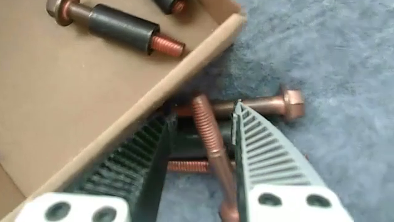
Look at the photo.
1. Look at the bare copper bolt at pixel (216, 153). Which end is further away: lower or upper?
Lower.
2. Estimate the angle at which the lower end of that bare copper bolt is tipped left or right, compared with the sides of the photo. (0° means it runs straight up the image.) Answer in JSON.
{"direction": "right", "degrees": 18}
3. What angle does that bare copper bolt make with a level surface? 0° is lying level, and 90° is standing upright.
19°.
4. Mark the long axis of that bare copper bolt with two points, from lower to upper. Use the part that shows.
(239, 220) and (197, 95)
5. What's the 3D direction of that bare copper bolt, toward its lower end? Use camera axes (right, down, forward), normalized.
[0.30, 0.88, 0.37]
